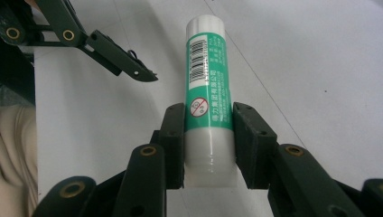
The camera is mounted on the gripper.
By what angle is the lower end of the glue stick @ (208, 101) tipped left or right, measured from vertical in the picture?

right by 2°

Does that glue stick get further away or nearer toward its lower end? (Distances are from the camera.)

nearer

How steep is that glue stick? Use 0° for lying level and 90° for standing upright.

0°

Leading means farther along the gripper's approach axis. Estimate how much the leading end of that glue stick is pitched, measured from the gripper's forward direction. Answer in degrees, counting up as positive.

51

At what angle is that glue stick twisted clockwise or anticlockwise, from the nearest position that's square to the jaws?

0°

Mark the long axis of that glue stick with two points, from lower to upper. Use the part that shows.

(210, 186) and (205, 14)

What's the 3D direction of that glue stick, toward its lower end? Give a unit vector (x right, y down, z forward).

x=-0.01, y=0.93, z=-0.38

